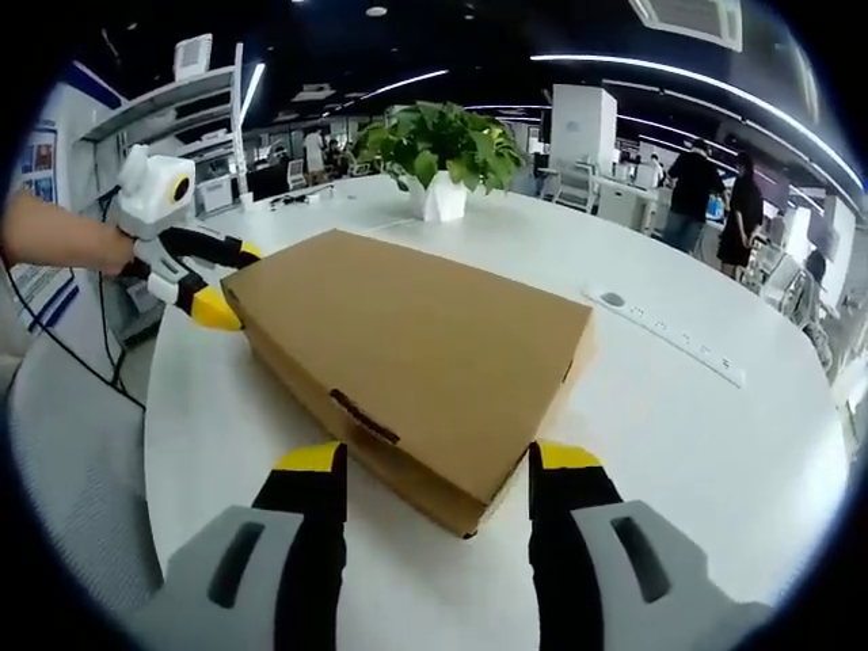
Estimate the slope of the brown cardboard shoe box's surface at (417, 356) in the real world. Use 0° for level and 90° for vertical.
1 deg.

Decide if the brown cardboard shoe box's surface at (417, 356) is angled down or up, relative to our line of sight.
Up.

